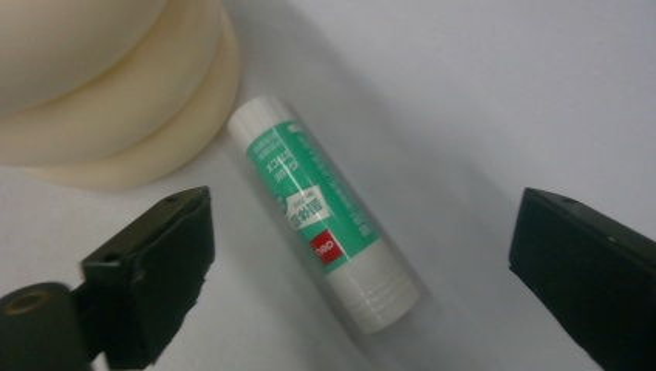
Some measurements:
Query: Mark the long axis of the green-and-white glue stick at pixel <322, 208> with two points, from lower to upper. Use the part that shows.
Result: <397, 320> and <249, 100>
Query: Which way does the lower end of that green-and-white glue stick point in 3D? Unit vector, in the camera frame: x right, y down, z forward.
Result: [0.56, 0.81, -0.17]
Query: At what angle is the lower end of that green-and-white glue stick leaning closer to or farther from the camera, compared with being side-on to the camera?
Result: Closer by 8 deg
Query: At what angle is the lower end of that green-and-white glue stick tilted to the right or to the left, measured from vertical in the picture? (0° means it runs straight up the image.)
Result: Right by 34 deg
